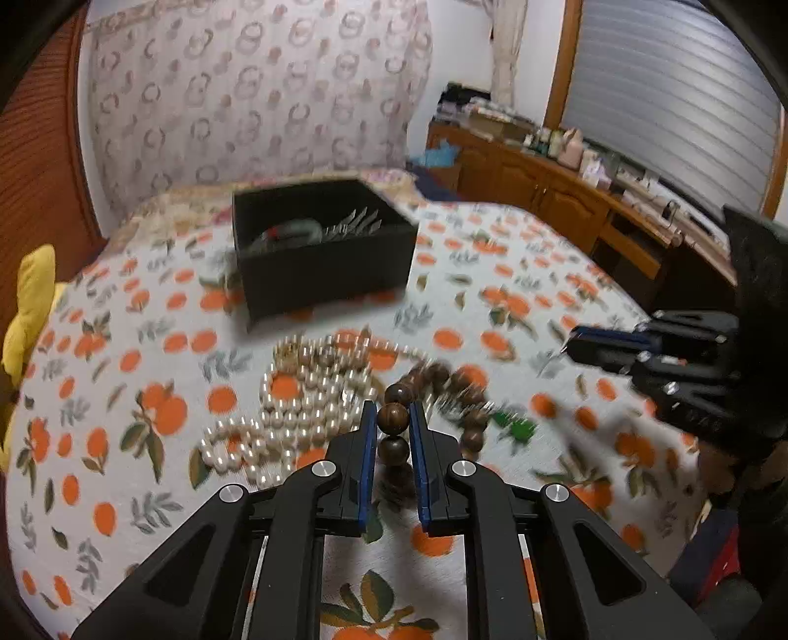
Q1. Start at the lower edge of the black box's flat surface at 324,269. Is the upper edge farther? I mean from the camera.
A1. no

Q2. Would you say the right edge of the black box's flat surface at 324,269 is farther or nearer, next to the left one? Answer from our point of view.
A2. farther

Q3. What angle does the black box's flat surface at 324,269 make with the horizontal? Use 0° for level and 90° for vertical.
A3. 89°

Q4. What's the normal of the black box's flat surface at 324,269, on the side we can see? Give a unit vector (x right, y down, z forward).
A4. [0.45, 0.66, -0.60]

